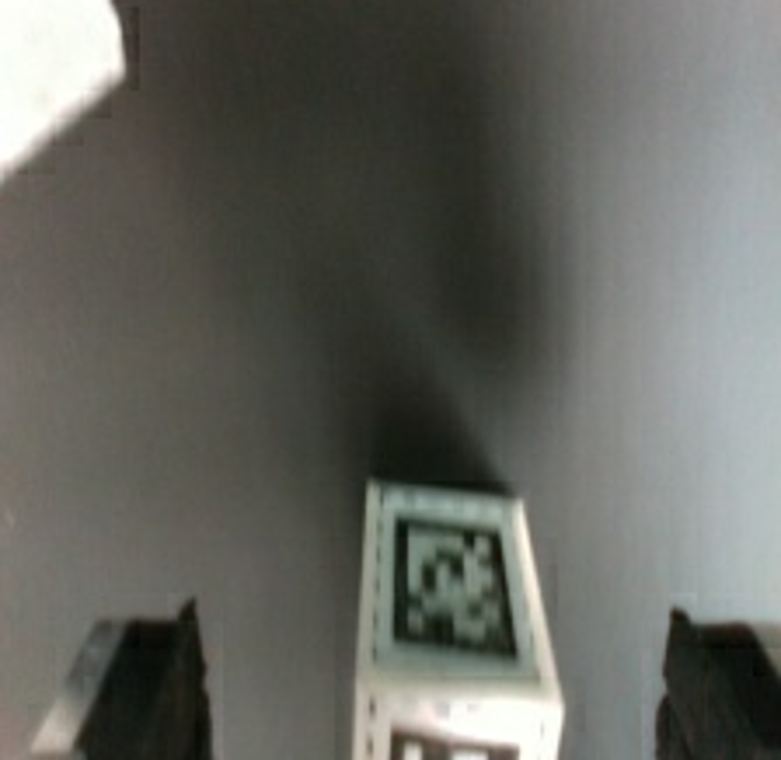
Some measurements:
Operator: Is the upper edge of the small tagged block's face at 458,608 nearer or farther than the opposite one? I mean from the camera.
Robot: Farther.
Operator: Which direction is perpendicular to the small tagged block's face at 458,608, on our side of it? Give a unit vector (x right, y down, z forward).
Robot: [0.06, -0.90, -0.44]
